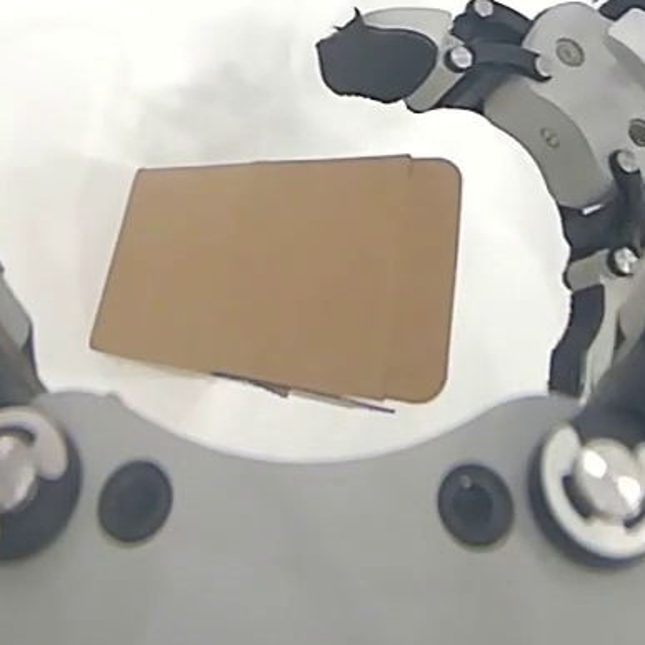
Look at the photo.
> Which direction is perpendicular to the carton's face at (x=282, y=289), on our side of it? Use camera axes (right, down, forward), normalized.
[-0.67, -0.12, -0.73]
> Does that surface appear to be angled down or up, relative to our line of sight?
Up
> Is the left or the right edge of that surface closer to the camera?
The right edge
